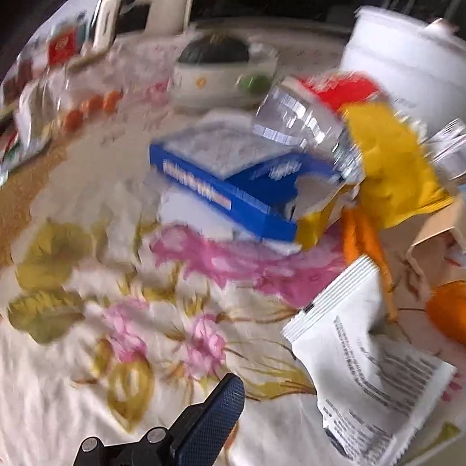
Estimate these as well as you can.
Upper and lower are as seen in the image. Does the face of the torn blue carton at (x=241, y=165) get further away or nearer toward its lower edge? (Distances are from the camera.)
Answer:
nearer
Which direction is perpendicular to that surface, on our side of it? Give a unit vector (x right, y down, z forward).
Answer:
(-0.03, -0.75, -0.66)
